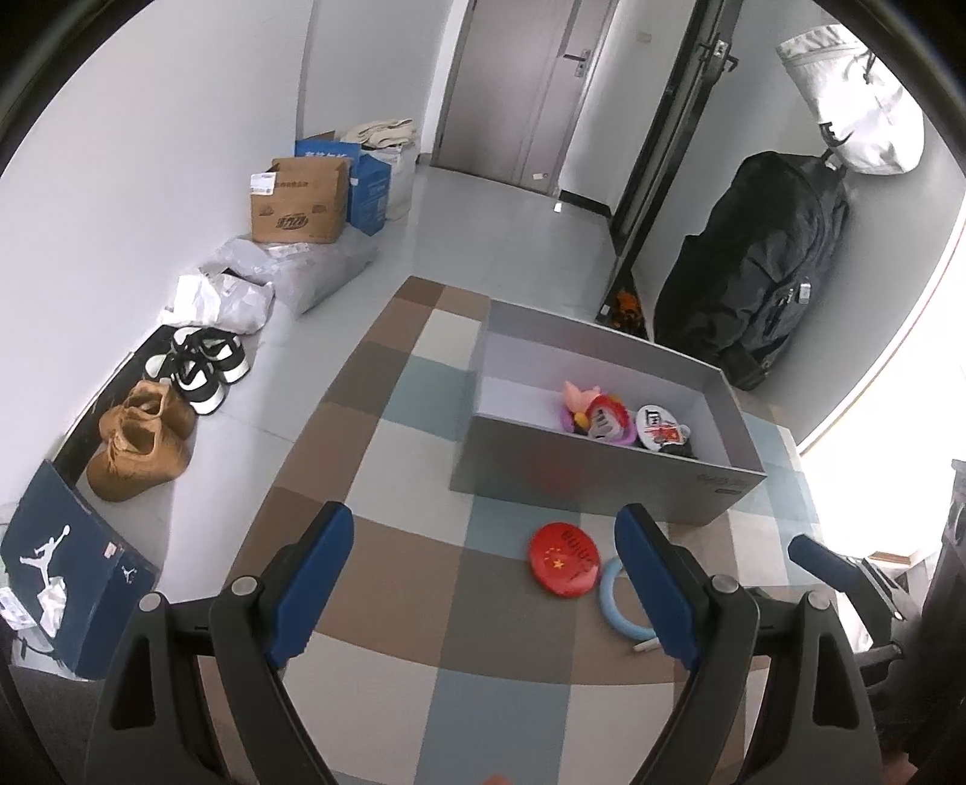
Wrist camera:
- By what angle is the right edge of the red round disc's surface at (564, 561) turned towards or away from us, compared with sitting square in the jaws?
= 16° away from us
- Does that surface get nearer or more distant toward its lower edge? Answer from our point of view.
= nearer
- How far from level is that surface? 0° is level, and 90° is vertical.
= 4°
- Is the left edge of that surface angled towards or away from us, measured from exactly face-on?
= towards us
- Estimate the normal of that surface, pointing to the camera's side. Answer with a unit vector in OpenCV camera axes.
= x=0.29, y=-0.68, z=-0.68
